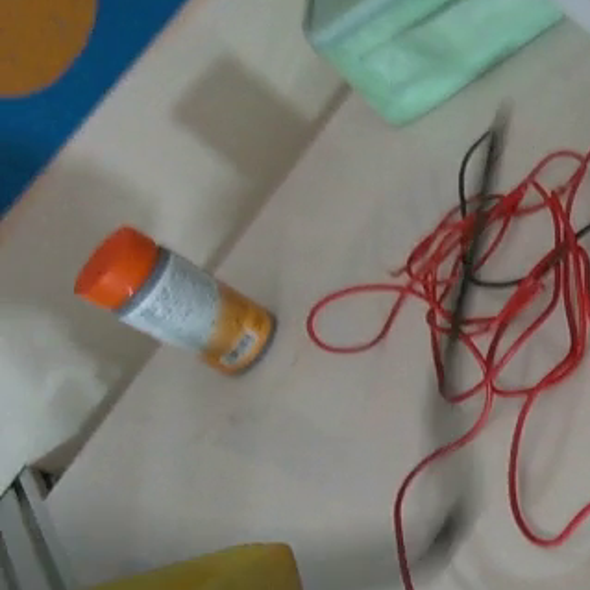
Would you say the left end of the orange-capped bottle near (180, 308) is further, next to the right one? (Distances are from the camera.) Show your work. Ends: left (91, 254); right (261, 357)
Axis, right to left (right, down, forward): (-0.73, -0.54, -0.42)
Result: no
